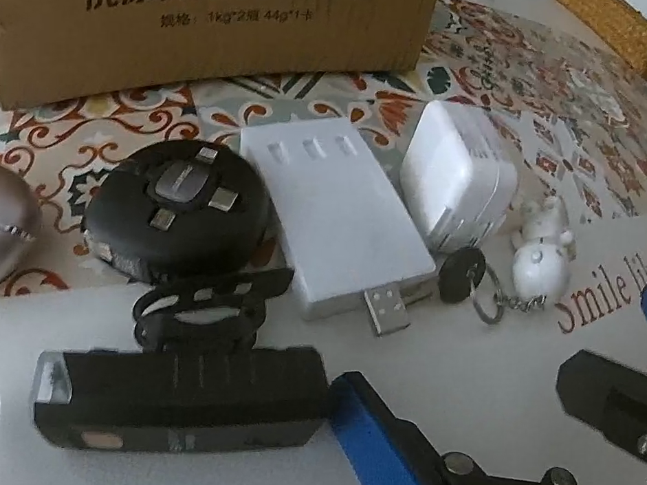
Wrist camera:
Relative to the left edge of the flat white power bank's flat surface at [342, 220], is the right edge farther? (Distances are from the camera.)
yes
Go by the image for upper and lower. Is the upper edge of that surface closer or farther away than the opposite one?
farther away
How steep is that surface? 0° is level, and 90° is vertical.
2°
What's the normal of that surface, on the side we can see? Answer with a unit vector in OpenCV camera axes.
[0.24, -0.56, -0.79]
